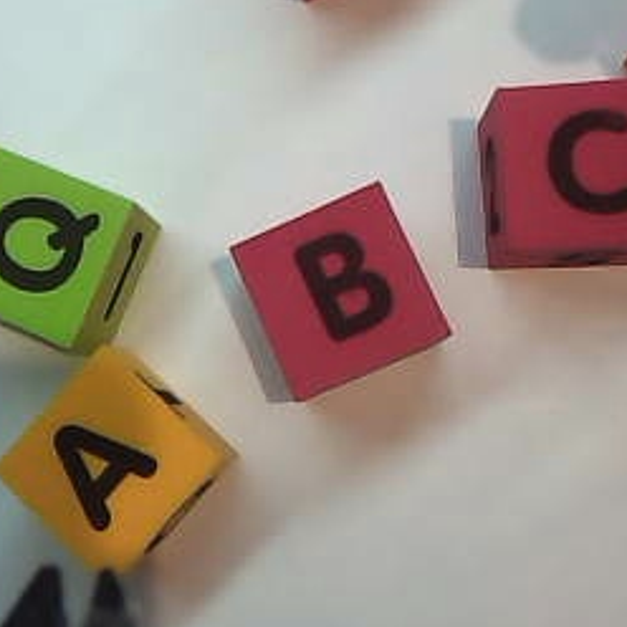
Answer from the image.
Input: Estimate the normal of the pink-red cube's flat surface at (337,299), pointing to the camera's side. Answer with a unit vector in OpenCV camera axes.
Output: x=-0.04, y=-0.05, z=-1.00
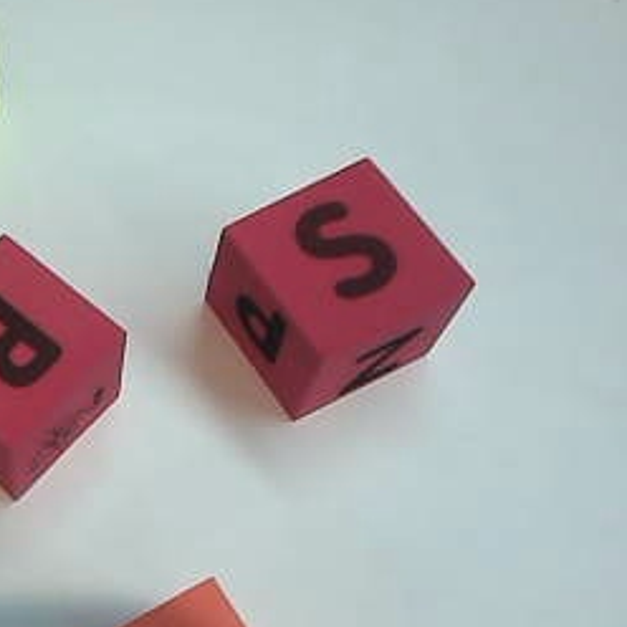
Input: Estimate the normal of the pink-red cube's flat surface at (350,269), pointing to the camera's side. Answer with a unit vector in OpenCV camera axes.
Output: x=0.17, y=-0.42, z=-0.89
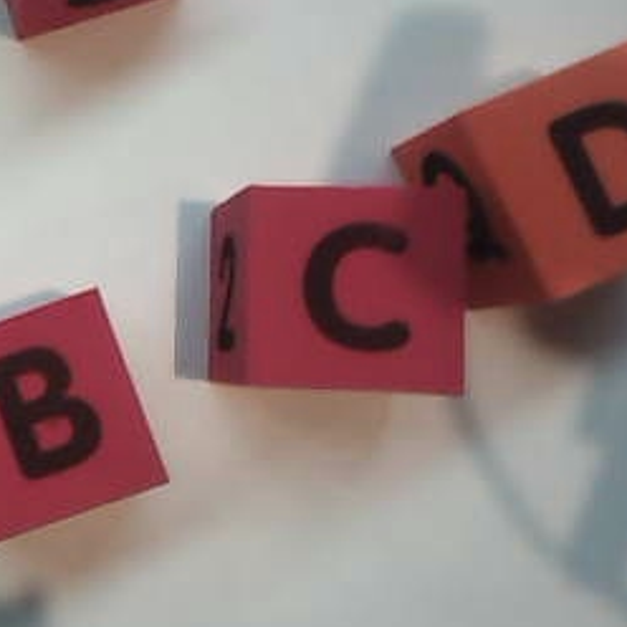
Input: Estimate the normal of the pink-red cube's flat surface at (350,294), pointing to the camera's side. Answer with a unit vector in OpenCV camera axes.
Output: x=0.25, y=-0.05, z=-0.97
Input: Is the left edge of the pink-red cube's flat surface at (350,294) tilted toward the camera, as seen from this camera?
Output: yes
